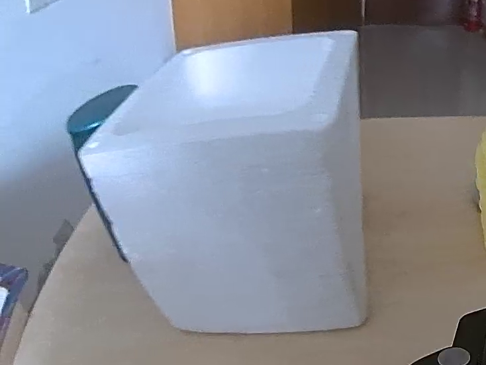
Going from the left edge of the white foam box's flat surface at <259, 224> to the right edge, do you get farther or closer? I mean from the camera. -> Closer.
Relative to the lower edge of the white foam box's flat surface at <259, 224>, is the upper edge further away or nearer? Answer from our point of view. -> Nearer.
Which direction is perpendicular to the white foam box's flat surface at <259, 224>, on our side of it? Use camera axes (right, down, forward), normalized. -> [-0.26, 0.57, -0.78]
